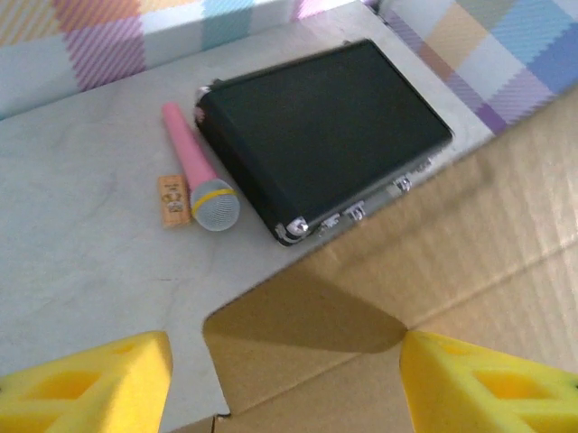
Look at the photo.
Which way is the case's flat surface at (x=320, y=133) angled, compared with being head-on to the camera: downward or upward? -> up
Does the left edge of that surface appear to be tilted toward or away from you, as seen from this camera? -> toward
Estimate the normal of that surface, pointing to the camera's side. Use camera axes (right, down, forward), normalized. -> [0.30, -0.41, -0.86]
